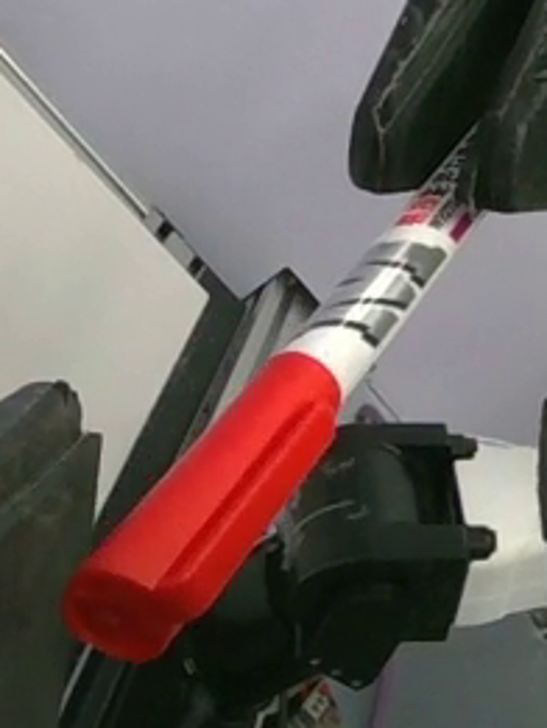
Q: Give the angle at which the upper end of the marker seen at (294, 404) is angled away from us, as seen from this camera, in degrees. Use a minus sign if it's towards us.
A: 47
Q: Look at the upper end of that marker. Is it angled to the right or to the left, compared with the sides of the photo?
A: to the right
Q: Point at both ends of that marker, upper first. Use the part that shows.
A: (477, 164) and (100, 657)
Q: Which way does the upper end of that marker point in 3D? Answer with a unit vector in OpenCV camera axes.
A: (0.45, -0.55, 0.70)
